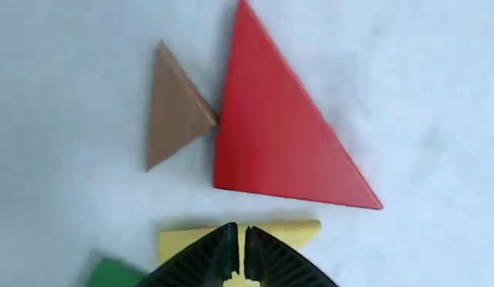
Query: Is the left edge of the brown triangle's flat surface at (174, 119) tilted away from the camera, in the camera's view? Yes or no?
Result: yes
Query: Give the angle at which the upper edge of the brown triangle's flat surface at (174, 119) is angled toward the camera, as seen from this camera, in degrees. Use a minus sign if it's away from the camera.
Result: 11
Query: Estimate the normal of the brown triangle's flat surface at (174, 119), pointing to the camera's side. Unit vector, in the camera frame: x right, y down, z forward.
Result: x=-0.14, y=0.24, z=-0.96
